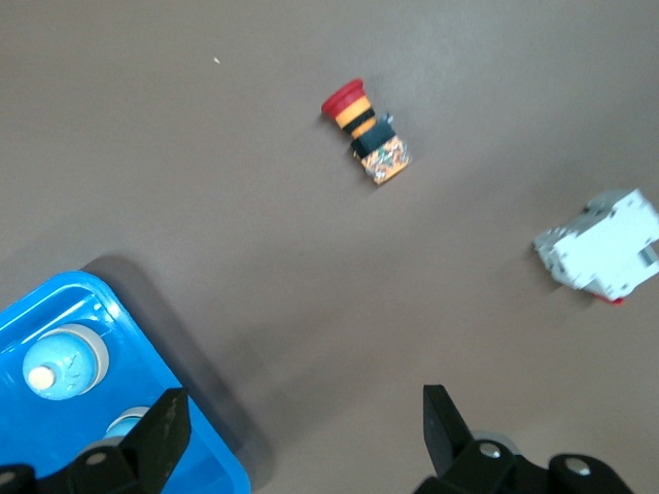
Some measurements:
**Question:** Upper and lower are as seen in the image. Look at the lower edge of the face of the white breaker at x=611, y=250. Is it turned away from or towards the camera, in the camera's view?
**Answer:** away

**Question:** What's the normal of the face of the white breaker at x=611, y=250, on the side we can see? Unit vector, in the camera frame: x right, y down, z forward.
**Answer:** (-0.02, 0.13, -0.99)

